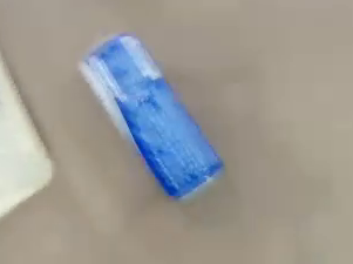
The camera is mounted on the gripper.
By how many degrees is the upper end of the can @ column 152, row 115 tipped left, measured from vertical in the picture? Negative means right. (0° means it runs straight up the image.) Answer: 34
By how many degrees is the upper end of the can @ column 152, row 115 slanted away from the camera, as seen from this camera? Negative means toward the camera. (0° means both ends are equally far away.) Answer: 6
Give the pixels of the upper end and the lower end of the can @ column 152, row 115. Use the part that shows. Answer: column 104, row 41 and column 202, row 188
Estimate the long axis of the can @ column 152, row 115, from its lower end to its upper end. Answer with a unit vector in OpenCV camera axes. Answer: x=-0.56, y=-0.83, z=0.03
